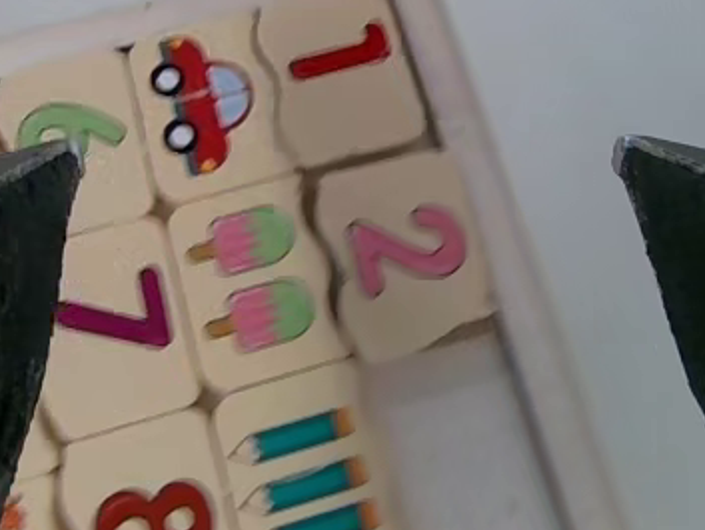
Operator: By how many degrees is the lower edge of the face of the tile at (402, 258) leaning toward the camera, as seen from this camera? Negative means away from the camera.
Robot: 4
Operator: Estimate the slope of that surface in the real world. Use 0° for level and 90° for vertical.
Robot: 3°
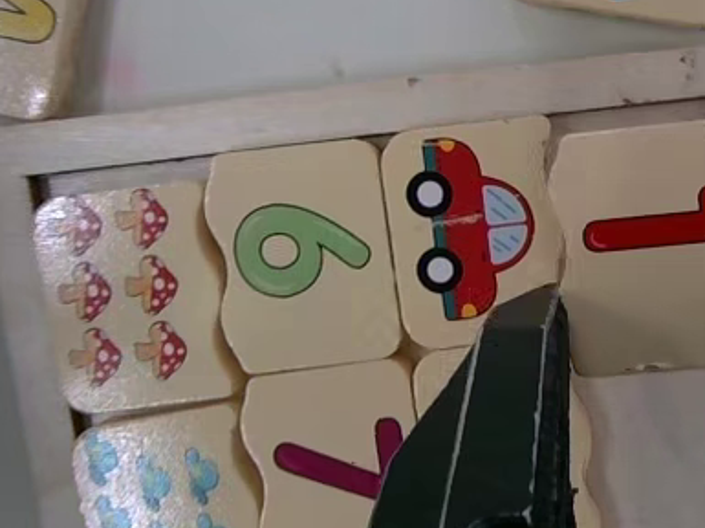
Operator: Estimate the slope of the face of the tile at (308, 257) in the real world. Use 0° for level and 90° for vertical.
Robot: 2°
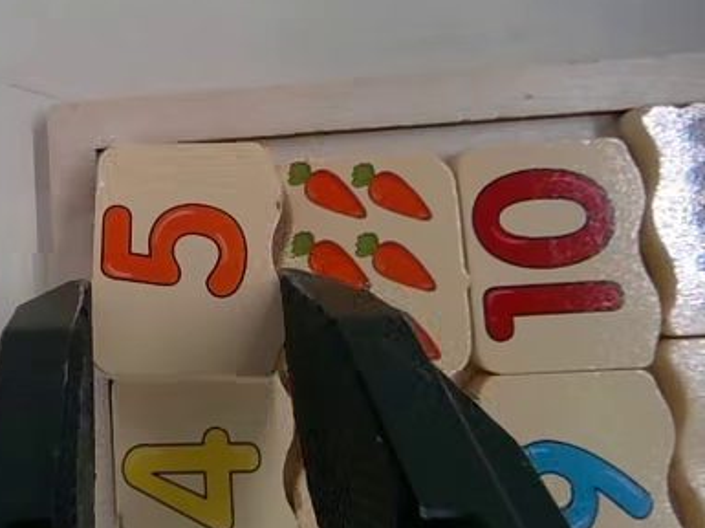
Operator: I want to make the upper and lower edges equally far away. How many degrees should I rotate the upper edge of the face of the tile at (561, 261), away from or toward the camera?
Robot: Turn it 5° toward the camera
